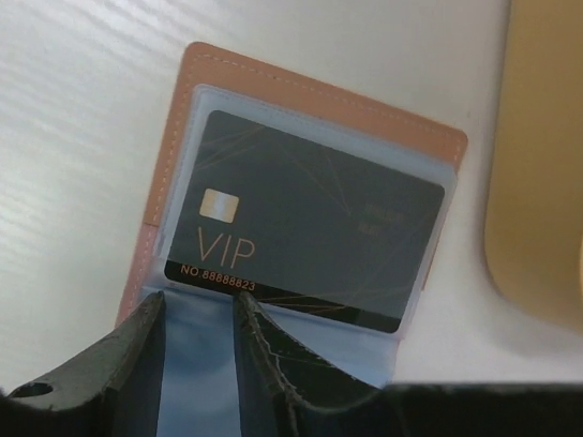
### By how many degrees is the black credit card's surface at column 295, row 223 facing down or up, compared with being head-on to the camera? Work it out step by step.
Normal (right, down, forward): x=0.34, y=0.09, z=-0.94
Result: down by 6 degrees

